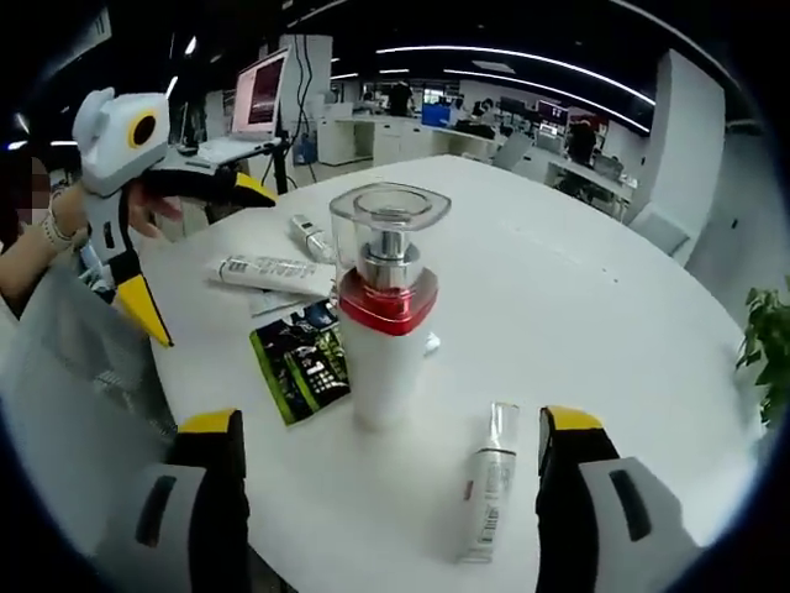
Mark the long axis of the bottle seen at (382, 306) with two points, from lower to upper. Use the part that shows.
(385, 429) and (381, 183)
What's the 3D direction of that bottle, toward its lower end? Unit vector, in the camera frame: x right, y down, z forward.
(-0.02, 0.80, 0.60)
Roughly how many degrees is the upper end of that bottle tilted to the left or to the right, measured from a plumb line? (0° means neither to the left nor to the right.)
to the left by 3 degrees
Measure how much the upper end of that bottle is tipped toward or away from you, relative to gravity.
away from me by 5 degrees
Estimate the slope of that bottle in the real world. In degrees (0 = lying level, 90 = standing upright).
84 degrees
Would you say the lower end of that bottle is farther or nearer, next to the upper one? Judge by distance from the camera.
farther
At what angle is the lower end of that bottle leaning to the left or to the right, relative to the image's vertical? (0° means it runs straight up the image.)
to the right by 1 degree
